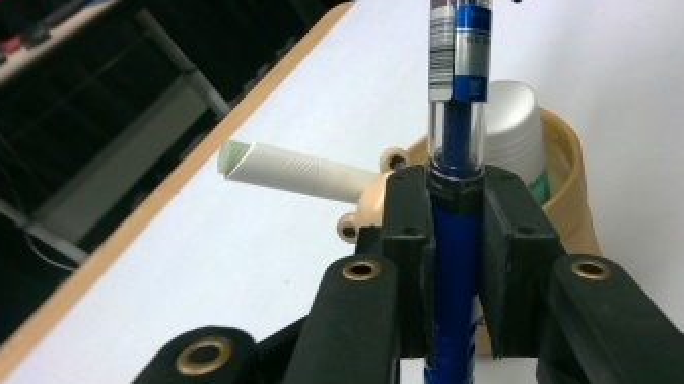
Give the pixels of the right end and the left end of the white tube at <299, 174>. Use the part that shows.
<373, 191> and <219, 156>
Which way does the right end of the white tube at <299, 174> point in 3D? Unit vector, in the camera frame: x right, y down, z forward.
[0.88, 0.19, 0.43]
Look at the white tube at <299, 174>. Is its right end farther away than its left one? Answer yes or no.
Yes
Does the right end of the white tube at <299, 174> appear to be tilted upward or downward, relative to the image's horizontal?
Down
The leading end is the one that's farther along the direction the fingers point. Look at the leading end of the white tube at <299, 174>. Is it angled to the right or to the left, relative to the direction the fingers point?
Right
